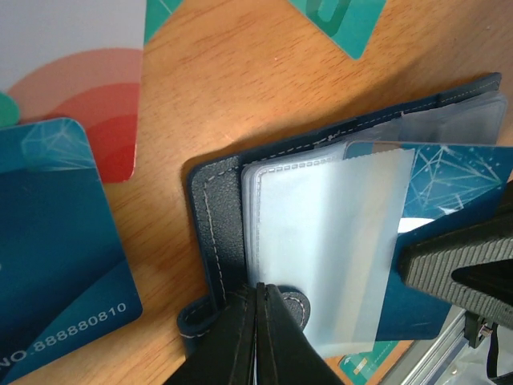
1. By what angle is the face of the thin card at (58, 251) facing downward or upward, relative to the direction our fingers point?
0°.
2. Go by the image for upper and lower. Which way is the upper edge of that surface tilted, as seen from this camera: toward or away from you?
Toward.
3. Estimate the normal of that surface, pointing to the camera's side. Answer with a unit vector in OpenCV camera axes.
[0.56, 0.37, -0.74]
